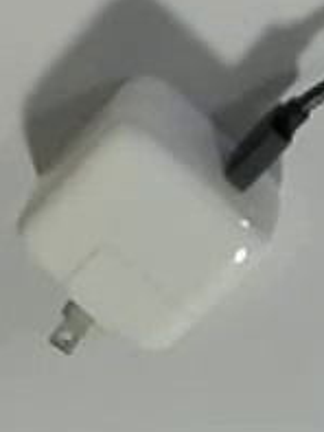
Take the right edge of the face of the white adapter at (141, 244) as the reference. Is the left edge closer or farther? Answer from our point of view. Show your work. Normal (right, down, forward): [-0.20, 0.43, -0.88]
Result: farther
